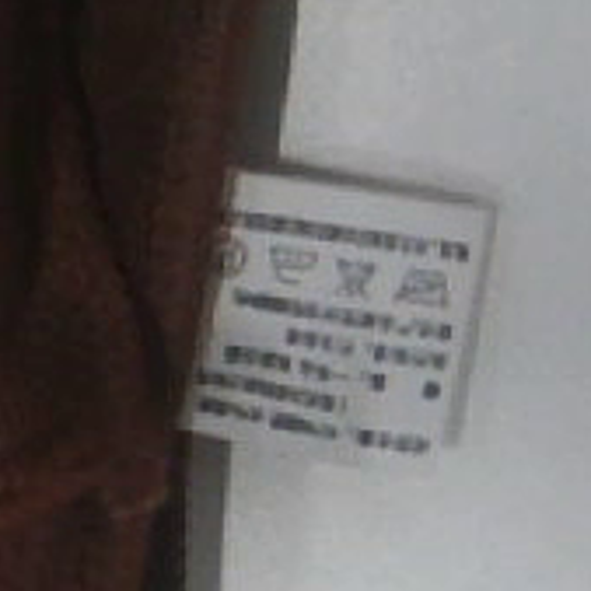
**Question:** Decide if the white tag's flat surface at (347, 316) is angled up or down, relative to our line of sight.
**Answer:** Down

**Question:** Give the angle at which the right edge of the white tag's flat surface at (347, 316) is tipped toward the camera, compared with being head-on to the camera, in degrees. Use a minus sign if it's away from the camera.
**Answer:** 16

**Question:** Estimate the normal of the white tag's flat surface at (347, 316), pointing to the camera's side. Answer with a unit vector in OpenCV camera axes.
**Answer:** x=-0.29, y=0.22, z=-0.93

